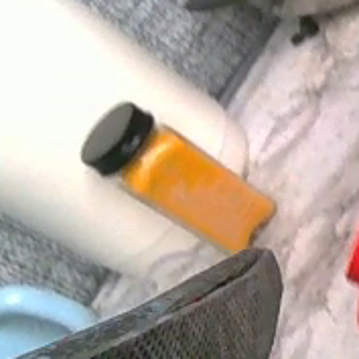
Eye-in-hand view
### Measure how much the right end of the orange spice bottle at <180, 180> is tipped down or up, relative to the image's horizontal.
35° down

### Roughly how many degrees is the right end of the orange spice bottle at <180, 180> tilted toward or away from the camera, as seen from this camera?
22° away from the camera

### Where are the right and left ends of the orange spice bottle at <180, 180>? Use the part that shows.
<257, 234> and <98, 123>

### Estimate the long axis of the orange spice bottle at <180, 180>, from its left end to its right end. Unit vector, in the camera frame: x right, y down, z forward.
x=0.74, y=0.56, z=0.36

